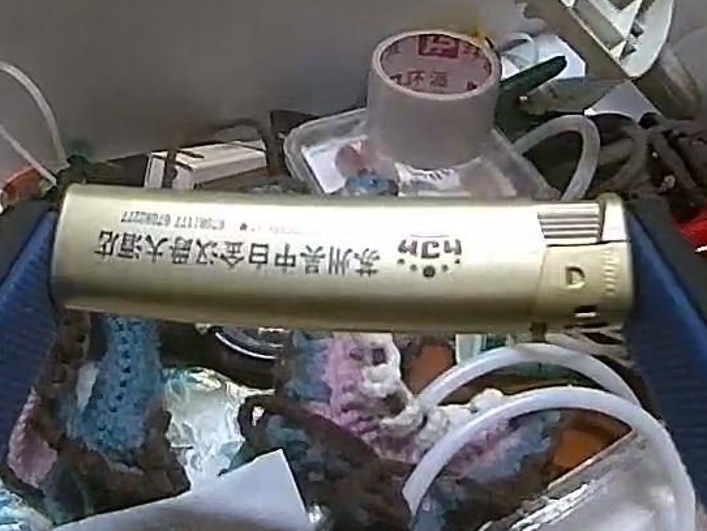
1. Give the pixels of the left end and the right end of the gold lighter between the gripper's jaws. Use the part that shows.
<54, 242> and <632, 265>
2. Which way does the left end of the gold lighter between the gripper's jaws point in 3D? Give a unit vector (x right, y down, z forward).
[-1.00, -0.04, 0.04]
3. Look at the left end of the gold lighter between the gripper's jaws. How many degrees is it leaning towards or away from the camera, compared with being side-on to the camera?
Away by 3°
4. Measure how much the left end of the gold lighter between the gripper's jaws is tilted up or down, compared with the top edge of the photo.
Up by 2°
